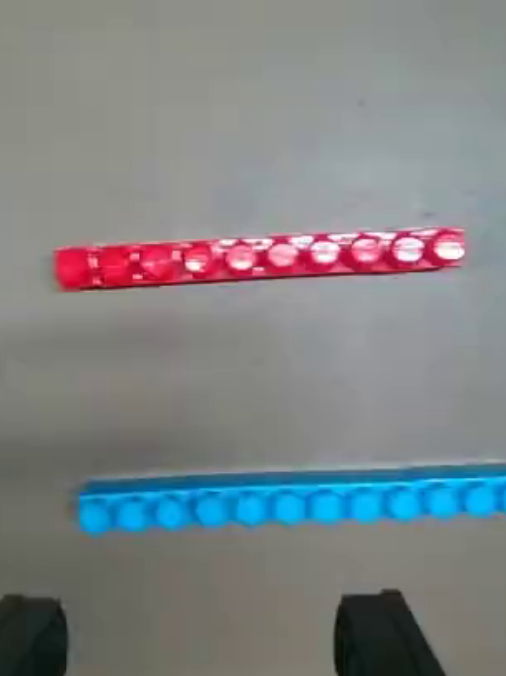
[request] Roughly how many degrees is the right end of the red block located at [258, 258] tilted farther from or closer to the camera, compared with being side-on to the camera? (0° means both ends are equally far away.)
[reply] Farther from the camera by 1 degree
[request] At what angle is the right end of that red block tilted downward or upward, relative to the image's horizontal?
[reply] Upward by 3 degrees
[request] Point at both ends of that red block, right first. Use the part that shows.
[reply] [465, 247] and [55, 270]
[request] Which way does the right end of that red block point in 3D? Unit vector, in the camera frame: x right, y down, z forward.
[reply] [1.00, -0.05, 0.01]
